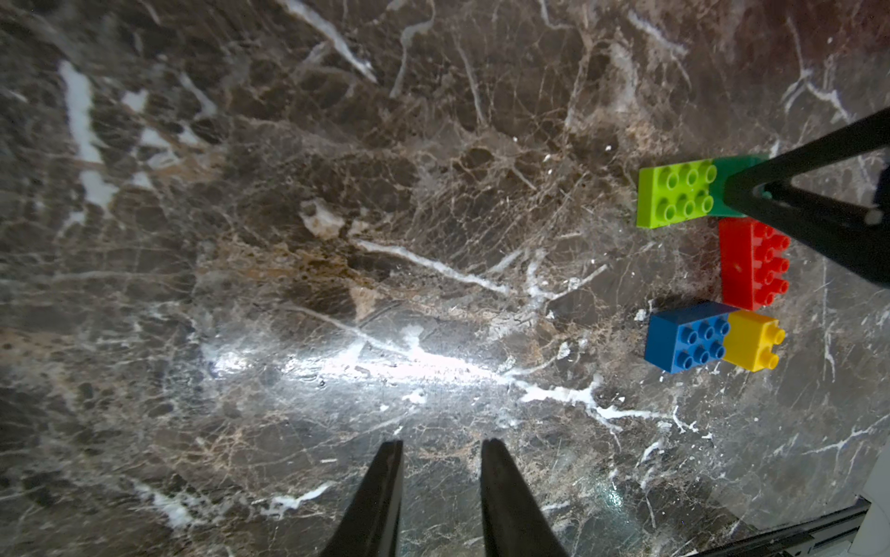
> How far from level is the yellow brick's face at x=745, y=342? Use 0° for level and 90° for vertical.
87°.
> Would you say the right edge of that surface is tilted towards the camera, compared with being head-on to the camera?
Yes.
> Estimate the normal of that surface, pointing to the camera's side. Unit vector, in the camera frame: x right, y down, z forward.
[-0.95, 0.05, -0.31]
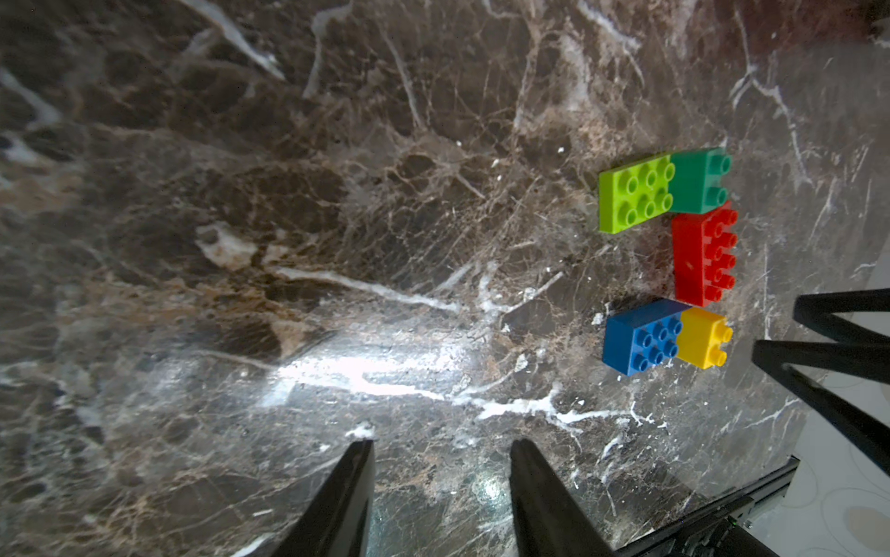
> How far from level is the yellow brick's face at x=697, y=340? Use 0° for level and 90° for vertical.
89°.
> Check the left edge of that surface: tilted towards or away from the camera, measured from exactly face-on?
Away.
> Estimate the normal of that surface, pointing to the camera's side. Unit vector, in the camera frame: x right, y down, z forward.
[-0.90, 0.04, -0.44]
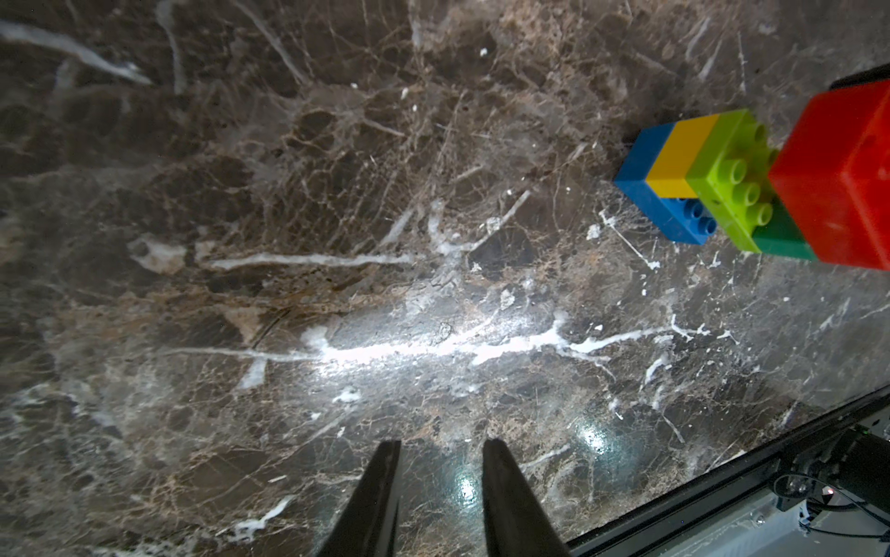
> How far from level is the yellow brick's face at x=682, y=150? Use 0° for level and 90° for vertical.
86°.
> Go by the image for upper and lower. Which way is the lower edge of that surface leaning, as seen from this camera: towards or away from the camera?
Towards.
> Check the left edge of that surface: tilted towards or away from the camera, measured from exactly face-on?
Away.
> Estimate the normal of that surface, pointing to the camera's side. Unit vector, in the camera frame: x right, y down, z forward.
[-0.79, -0.41, -0.46]
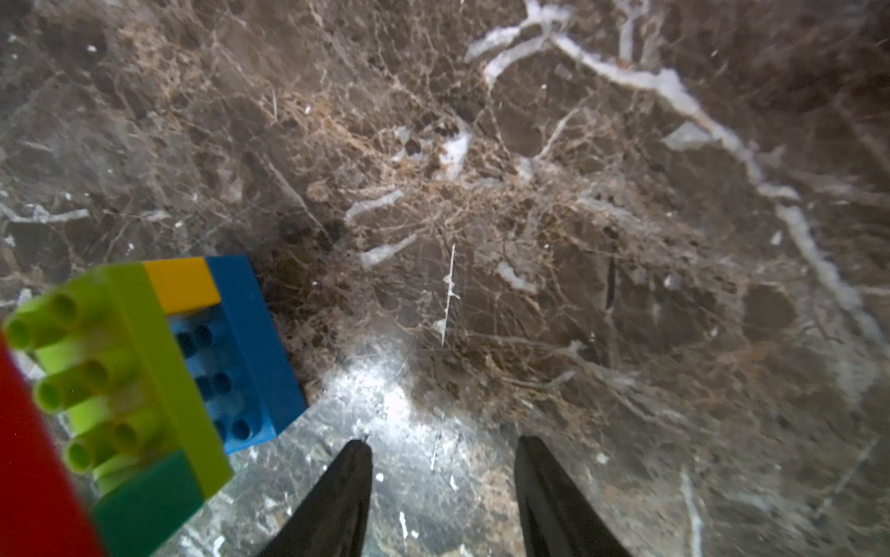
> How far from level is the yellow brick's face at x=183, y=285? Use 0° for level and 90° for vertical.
85°.
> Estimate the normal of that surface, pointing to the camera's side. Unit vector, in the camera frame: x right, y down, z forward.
[0.91, -0.34, -0.25]
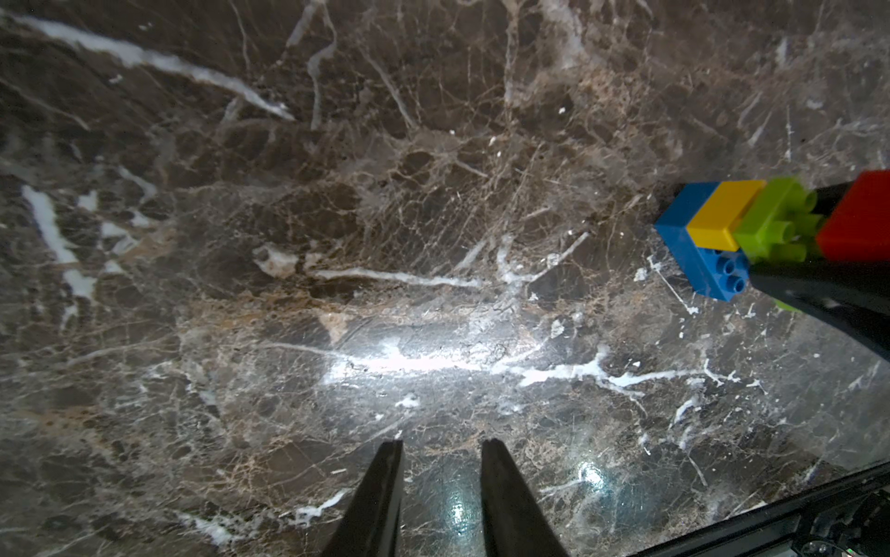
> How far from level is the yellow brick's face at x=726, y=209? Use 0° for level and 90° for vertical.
88°.
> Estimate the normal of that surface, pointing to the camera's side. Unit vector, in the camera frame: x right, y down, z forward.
[-0.69, -0.60, -0.40]
